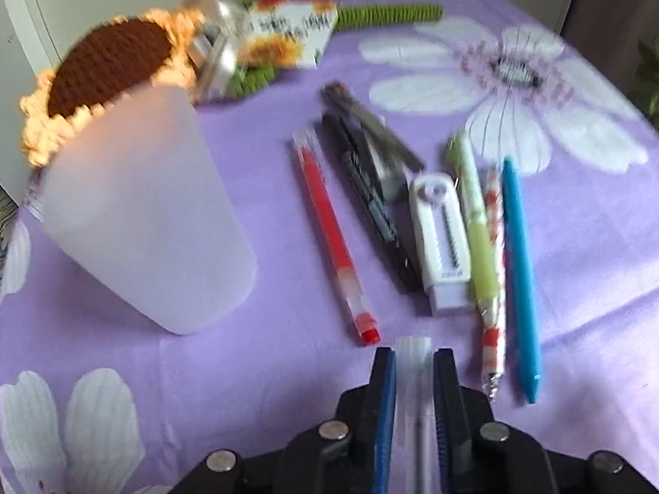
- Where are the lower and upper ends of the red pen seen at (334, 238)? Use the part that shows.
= (373, 344) and (299, 131)
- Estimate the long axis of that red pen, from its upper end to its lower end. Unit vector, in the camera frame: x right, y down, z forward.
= x=0.28, y=0.80, z=-0.53
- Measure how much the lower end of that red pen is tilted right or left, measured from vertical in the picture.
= Right by 19 degrees
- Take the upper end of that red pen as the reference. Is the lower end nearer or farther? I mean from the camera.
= Nearer
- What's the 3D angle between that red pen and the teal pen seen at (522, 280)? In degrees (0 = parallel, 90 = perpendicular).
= 24 degrees
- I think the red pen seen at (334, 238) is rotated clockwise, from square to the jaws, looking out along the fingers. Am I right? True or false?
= False
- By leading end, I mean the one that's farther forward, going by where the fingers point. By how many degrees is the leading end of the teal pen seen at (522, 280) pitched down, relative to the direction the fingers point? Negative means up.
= -47
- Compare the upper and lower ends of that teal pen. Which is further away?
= The upper end
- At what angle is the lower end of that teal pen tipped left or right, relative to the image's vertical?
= Right by 6 degrees
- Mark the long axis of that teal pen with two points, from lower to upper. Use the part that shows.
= (531, 403) and (505, 158)
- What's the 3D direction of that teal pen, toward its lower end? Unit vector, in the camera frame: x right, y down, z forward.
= x=-0.14, y=0.86, z=-0.49
